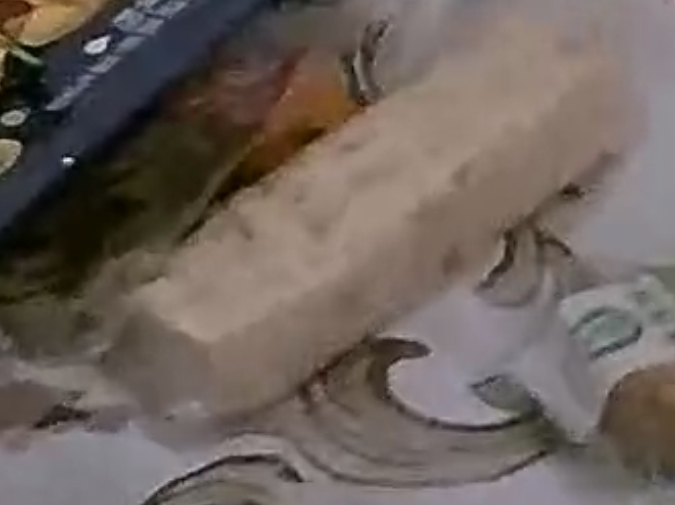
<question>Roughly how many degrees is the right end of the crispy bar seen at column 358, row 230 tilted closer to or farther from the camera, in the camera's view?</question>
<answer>farther by 32 deg</answer>
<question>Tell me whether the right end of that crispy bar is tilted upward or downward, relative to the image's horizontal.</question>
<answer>up</answer>
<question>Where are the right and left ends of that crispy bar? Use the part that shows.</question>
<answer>column 605, row 38 and column 106, row 414</answer>
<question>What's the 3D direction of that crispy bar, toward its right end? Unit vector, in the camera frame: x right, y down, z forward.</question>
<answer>(0.69, -0.53, 0.49)</answer>
